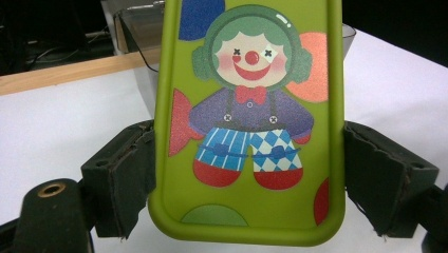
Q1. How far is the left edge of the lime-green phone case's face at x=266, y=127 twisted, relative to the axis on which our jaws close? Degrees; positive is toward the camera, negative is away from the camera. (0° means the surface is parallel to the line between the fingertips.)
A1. -6

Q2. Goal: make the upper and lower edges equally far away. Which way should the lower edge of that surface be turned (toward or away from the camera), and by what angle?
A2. turn it away from the camera by 4 degrees

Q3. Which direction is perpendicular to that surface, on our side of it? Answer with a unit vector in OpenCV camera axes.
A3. (-0.10, -0.07, -0.99)

